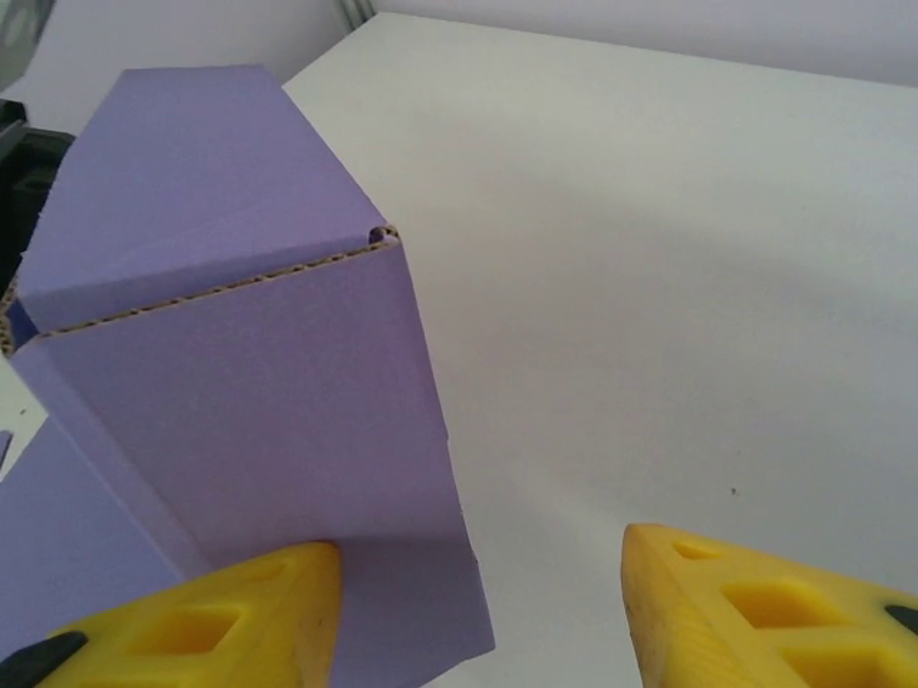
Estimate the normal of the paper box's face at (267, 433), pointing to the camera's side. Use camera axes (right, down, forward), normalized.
[0.27, 0.51, -0.82]
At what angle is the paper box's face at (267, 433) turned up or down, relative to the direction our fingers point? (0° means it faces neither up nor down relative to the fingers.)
6° down
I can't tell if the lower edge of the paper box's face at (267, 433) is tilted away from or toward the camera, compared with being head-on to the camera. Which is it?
away
